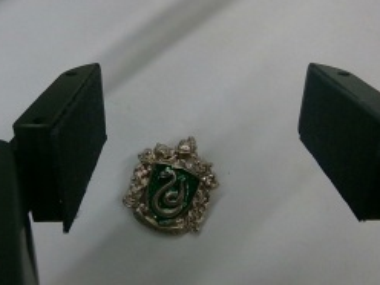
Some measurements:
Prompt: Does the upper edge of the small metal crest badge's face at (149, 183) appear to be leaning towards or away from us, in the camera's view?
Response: towards

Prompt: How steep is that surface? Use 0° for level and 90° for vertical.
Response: 20 degrees

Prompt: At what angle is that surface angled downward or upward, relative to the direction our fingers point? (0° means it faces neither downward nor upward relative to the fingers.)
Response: up by 17 degrees

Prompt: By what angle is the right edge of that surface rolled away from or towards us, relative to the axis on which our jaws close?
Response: towards by 3 degrees

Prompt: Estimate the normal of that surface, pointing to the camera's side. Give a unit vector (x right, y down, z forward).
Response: [-0.02, 0.14, -0.99]

